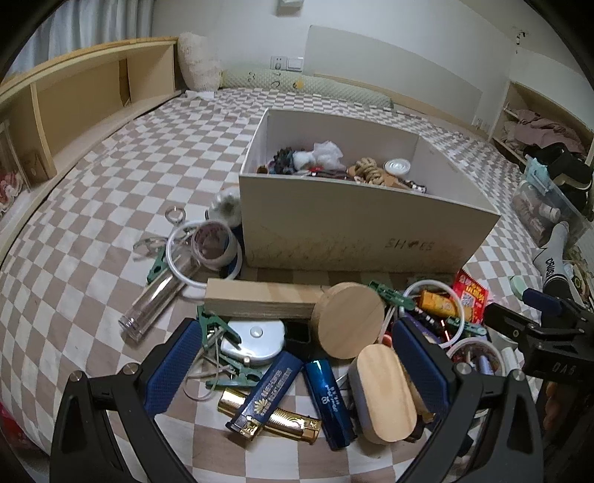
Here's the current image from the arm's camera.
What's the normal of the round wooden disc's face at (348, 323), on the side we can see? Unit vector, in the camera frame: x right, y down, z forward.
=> x=0.29, y=-0.07, z=-0.95
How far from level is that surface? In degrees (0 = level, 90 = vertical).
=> 39 degrees
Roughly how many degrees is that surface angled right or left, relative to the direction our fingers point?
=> 16 degrees right
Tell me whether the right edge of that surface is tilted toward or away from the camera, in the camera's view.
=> Away
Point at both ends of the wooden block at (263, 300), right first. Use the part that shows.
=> (322, 302) and (204, 296)
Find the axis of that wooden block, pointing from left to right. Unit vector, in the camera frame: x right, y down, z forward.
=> x=0.97, y=0.09, z=0.24
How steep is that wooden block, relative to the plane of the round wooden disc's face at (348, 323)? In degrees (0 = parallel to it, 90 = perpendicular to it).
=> 3 degrees
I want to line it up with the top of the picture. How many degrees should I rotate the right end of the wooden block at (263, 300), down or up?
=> Turn it 3 degrees up
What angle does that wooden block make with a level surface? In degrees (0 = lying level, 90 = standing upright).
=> 8 degrees
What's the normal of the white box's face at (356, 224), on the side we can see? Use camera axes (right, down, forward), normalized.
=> x=0.03, y=0.71, z=-0.70
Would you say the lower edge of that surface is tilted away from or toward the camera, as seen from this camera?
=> Away
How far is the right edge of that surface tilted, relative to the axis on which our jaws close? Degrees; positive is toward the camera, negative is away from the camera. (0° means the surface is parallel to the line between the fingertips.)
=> -1
